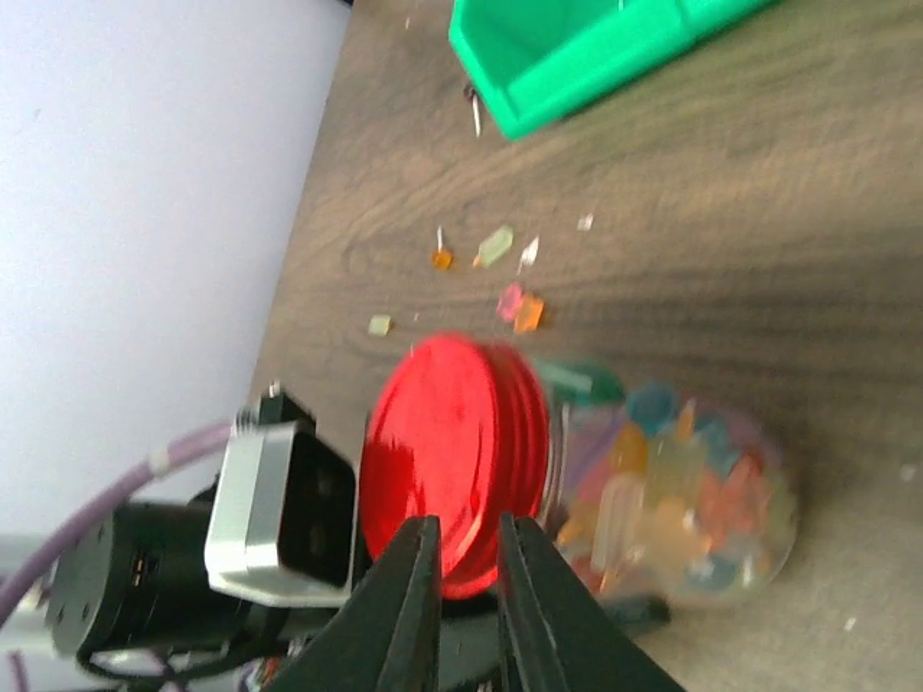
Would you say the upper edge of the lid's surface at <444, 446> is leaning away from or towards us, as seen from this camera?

Away.

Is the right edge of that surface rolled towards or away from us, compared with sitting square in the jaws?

Towards.

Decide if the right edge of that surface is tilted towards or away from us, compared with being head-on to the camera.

Towards.

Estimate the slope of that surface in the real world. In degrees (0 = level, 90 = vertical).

2 deg.

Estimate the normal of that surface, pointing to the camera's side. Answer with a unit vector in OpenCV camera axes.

(-0.81, -0.21, -0.55)

